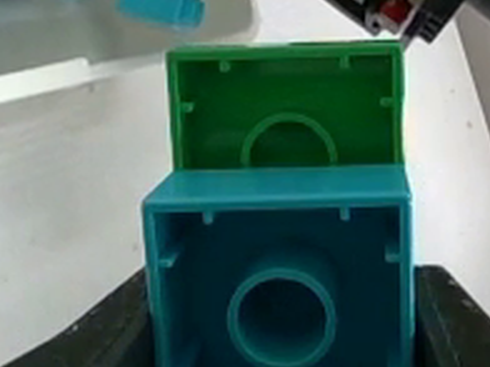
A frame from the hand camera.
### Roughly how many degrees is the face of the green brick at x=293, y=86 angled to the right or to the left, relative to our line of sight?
Left by 5 deg.

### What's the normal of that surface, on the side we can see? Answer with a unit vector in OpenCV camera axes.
x=-0.14, y=0.21, z=-0.97

